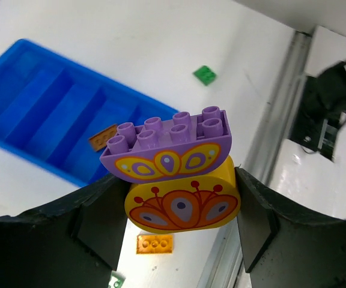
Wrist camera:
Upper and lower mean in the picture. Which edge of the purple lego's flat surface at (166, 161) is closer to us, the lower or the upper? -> upper
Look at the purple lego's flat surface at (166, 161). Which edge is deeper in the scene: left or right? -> left
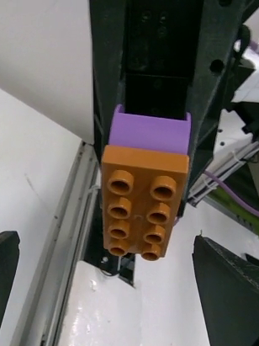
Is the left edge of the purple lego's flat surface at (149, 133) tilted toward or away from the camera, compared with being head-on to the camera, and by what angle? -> toward by 3 degrees
